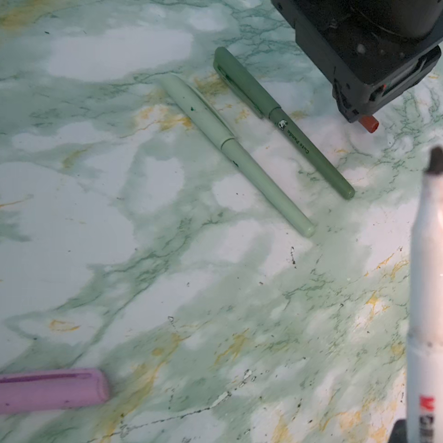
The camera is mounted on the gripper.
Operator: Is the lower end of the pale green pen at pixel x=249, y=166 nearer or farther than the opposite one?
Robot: Nearer.
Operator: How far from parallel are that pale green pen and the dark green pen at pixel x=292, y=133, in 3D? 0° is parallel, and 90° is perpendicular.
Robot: 2°.
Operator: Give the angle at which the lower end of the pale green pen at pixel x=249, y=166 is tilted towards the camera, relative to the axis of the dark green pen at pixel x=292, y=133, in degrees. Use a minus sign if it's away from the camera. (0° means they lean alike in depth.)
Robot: 0
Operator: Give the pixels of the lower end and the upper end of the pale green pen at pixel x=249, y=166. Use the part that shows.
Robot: x=311, y=235 and x=166, y=74
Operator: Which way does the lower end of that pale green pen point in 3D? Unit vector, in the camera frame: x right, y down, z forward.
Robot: [0.59, 0.70, -0.39]
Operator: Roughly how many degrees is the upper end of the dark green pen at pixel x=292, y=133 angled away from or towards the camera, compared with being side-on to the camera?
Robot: 27° away from the camera.
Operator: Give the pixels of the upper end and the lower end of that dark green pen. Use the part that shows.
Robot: x=214, y=51 and x=353, y=196
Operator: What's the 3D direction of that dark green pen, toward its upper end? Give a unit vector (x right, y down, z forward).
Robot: [-0.62, -0.68, 0.40]
